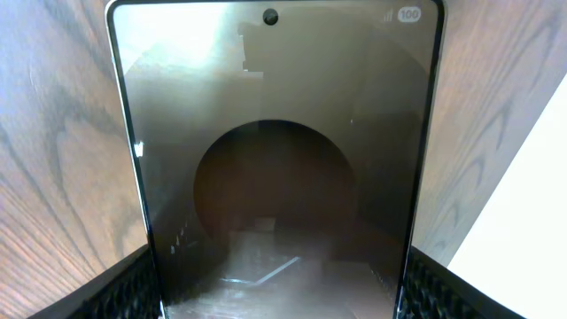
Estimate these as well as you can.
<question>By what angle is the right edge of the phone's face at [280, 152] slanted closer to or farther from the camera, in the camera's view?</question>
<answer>Closer by 3 deg.</answer>
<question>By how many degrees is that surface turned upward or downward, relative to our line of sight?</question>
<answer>Down by 16 deg.</answer>
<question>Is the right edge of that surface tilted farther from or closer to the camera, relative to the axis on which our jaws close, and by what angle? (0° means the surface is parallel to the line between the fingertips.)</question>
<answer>Closer by 2 deg.</answer>
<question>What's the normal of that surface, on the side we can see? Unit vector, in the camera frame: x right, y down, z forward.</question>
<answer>x=-0.04, y=0.29, z=-0.96</answer>
